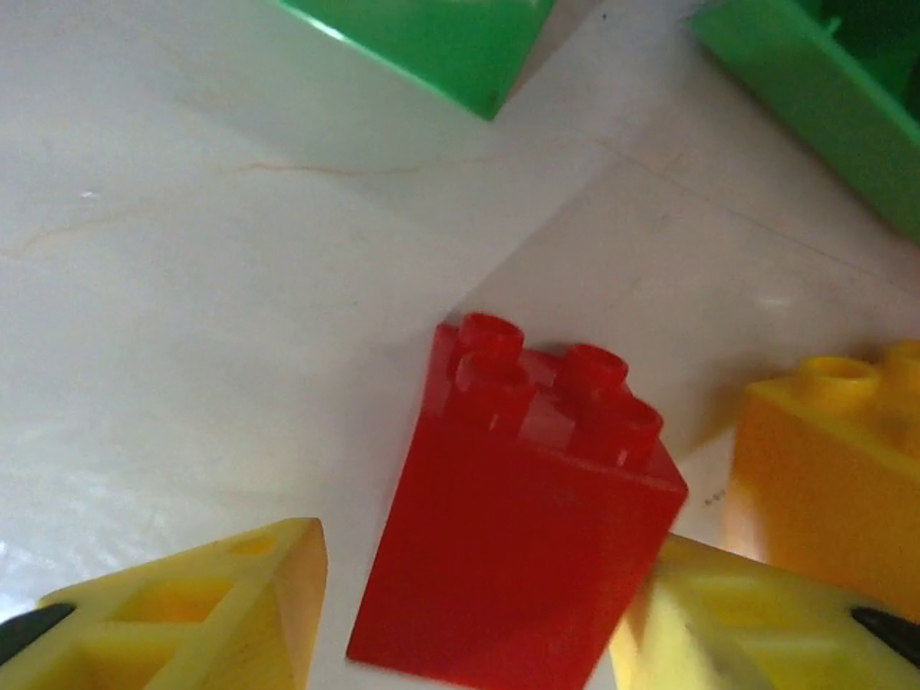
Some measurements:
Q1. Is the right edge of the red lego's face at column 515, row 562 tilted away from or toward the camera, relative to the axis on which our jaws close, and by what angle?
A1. 2° toward the camera

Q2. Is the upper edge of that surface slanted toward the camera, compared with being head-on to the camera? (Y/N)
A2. Y

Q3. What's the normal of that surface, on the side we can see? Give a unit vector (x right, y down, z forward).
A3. (-0.04, 0.35, -0.94)

